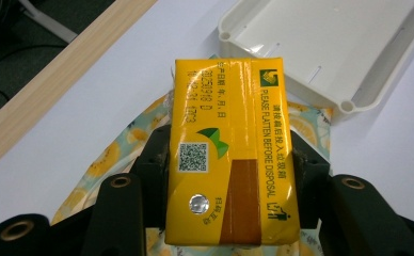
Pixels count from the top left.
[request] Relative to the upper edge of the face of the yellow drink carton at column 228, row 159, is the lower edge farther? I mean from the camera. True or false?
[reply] false
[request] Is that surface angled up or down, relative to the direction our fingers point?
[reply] up
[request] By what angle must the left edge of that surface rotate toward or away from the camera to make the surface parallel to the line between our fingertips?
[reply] turn it toward the camera by 2 degrees
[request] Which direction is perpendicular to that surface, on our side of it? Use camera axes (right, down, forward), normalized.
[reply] (-0.01, -0.35, -0.94)
